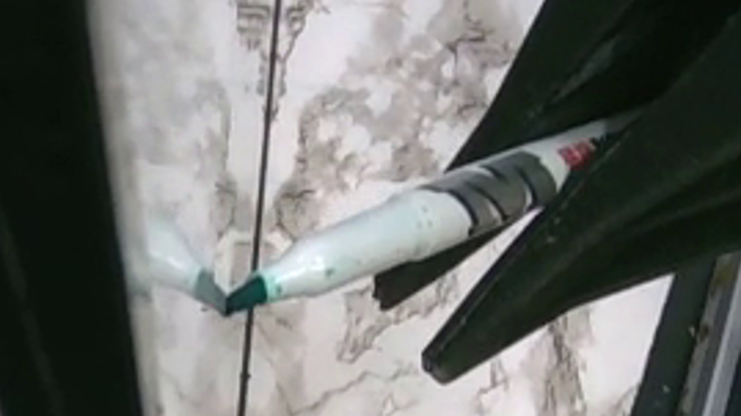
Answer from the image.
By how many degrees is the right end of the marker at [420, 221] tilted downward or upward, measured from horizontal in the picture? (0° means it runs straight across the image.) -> Upward by 24 degrees
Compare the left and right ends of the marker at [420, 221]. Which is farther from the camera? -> The right end
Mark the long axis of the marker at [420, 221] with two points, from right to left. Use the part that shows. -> [633, 129] and [225, 307]
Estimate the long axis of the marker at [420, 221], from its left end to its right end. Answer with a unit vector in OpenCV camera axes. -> x=0.68, y=-0.27, z=0.68
